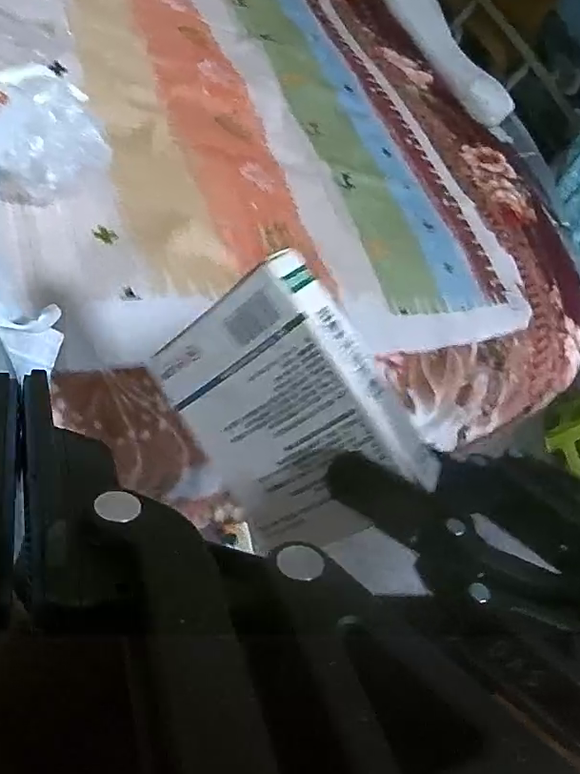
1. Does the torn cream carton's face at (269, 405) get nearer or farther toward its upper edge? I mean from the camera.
Nearer
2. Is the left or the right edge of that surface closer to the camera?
Right
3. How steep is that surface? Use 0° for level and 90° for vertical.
82 degrees
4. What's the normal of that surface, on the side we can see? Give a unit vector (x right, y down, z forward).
[-0.40, 0.40, -0.82]
